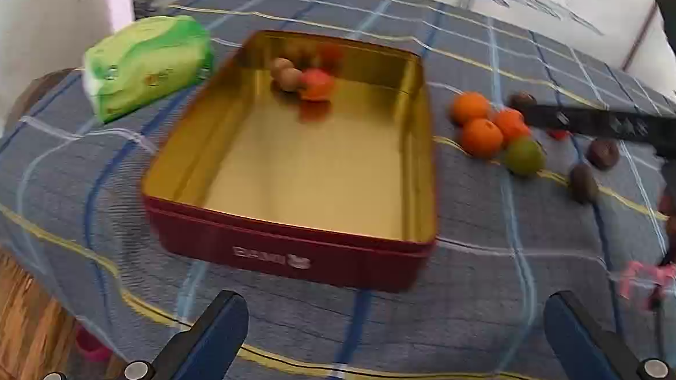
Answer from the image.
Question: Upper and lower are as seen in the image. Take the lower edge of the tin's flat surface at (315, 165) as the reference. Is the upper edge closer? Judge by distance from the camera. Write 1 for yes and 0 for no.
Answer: 0

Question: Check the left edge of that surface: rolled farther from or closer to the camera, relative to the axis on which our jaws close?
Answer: closer to the camera

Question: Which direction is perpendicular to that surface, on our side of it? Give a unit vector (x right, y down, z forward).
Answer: x=0.10, y=-0.67, z=-0.73

